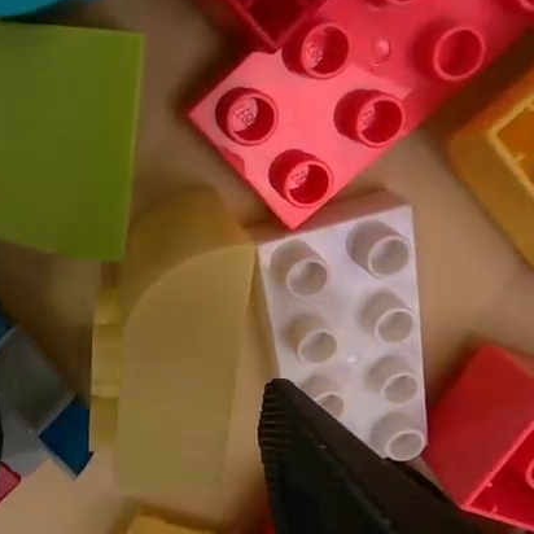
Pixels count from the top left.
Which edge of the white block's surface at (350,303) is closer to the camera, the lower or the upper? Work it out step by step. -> Normal (right, down, forward): [0.28, 0.40, -0.87]
Result: The upper edge
